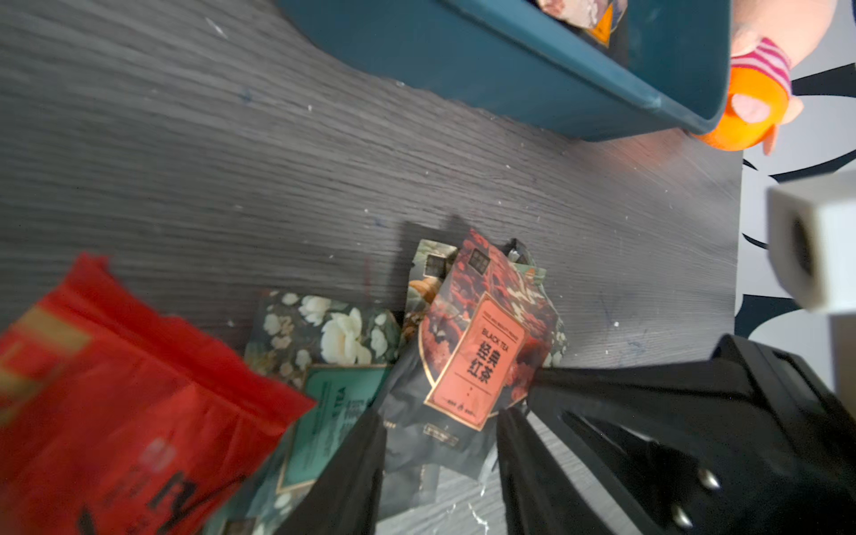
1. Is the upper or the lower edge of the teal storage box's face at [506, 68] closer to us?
the upper edge
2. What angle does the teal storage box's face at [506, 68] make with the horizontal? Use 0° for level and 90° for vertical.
77°
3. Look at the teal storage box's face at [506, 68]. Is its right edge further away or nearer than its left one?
nearer
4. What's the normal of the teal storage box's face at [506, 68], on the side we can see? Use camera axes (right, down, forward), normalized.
[-0.11, 0.96, 0.24]
